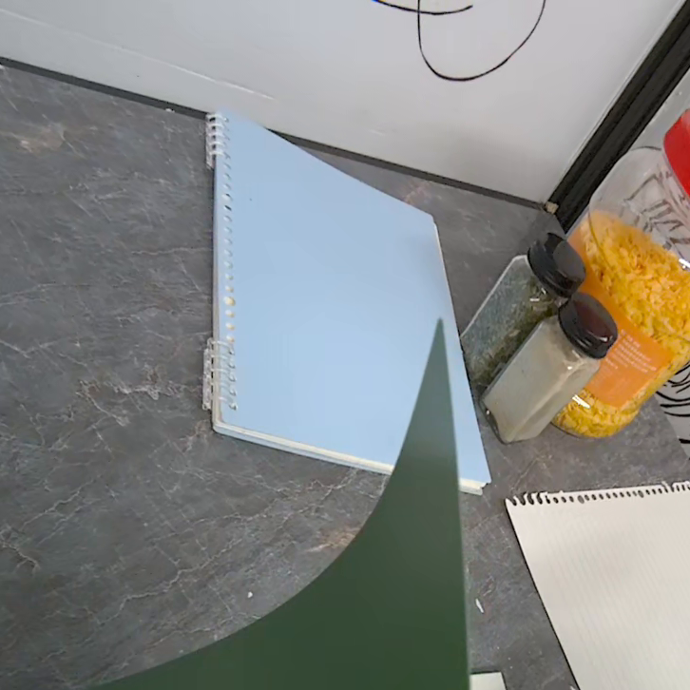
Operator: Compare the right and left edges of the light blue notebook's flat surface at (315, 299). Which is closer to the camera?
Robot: left
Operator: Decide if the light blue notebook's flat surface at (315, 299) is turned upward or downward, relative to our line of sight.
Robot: up
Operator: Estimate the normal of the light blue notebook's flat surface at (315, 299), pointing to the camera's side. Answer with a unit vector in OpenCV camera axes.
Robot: x=0.43, y=-0.64, z=-0.63
